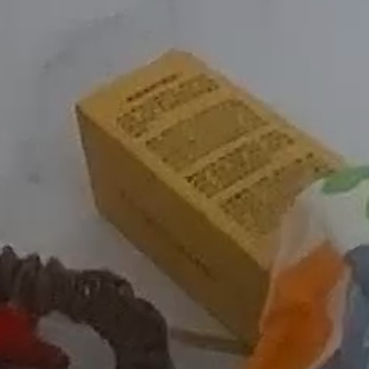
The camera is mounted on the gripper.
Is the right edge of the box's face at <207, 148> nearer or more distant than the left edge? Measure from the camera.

nearer

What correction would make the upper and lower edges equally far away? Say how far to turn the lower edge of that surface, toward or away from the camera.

turn it 49° away from the camera

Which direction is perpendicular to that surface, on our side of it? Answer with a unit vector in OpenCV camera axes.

(-0.15, -0.73, -0.66)

